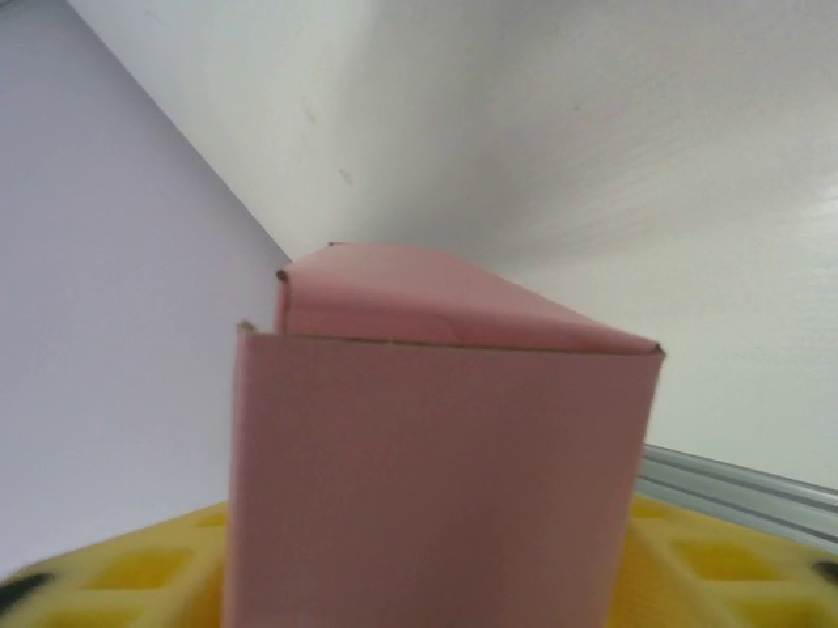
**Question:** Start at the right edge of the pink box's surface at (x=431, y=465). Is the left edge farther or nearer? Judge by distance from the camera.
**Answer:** nearer

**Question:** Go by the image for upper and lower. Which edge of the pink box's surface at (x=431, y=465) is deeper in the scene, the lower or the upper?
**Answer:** the lower edge

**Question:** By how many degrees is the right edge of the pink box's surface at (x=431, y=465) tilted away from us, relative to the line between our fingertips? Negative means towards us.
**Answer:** 10

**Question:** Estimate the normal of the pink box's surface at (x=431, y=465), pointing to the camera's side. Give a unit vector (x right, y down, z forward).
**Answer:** (0.16, 0.21, -0.97)

